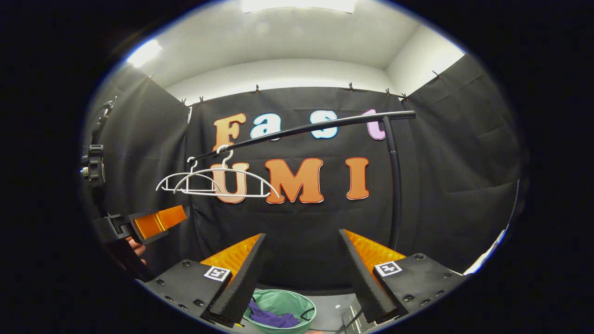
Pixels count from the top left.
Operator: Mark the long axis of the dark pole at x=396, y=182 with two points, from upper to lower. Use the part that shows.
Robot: x=384, y=116 and x=391, y=250
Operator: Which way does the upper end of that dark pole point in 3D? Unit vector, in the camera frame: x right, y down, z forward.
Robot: [-0.03, -0.99, 0.15]
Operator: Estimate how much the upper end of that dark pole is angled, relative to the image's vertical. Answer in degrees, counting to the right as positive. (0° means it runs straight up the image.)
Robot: -3
